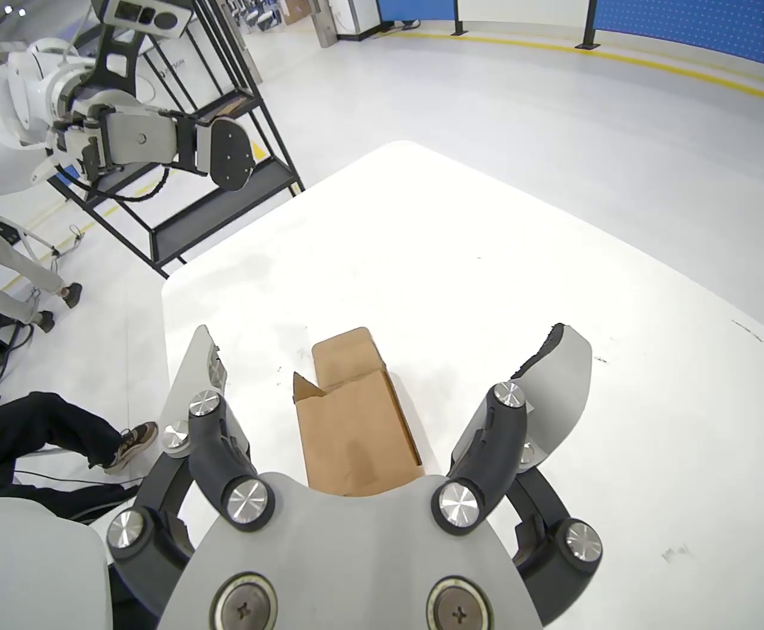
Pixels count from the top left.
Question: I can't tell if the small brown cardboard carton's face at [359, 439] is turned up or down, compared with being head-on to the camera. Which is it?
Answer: Up.

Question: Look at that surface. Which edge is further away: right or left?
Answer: Left.

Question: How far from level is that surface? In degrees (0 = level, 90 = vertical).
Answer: 0 degrees.

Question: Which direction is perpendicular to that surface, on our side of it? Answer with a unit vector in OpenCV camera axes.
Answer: (-0.24, -0.54, -0.81)

